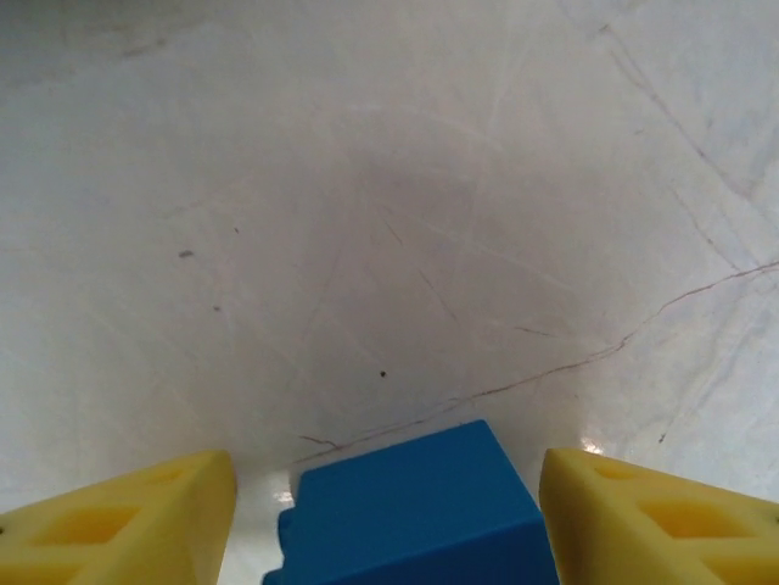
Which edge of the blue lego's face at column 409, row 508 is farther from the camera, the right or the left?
the left edge

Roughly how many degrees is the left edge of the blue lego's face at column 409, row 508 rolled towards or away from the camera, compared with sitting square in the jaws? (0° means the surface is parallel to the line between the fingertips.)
away from the camera by 14 deg

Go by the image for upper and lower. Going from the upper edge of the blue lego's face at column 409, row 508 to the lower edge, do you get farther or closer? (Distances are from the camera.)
closer

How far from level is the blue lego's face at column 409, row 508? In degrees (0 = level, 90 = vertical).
88 deg

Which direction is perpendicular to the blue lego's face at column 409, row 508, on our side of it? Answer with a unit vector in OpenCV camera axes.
x=-0.24, y=-0.95, z=-0.20

